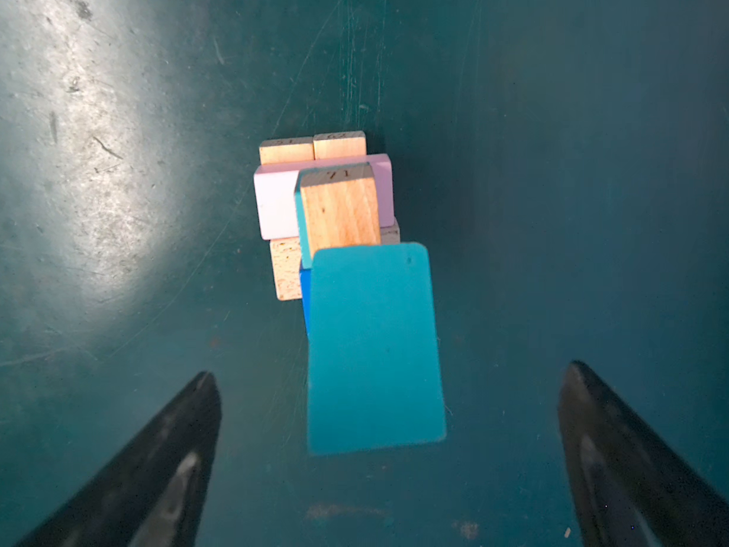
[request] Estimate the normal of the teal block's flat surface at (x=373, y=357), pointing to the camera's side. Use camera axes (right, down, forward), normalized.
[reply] x=0.00, y=-0.15, z=-0.99
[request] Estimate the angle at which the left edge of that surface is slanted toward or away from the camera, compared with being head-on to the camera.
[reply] toward the camera by 1 deg
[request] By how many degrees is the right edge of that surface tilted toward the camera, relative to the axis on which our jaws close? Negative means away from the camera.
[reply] -1
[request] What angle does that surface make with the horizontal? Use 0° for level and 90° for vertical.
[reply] 38 deg
